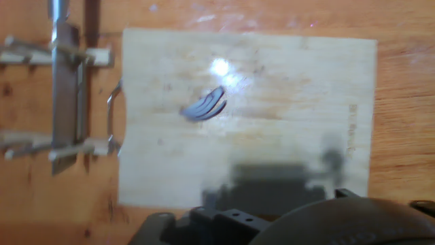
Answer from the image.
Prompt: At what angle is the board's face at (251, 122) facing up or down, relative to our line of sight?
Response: down by 2 degrees

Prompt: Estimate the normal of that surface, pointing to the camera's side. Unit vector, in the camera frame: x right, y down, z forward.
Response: x=-0.04, y=0.04, z=-1.00

